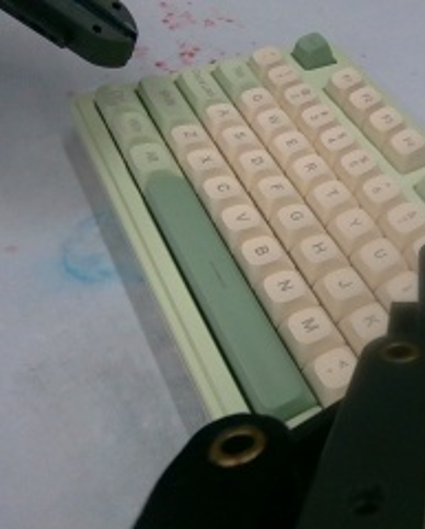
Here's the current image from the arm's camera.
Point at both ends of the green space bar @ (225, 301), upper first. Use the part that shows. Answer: (157, 174) and (290, 420)
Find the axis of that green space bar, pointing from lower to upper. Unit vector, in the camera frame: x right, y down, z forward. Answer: x=-0.35, y=-0.70, z=0.63
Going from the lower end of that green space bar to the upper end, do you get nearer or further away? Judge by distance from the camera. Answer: further away
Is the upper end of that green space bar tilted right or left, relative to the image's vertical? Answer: left
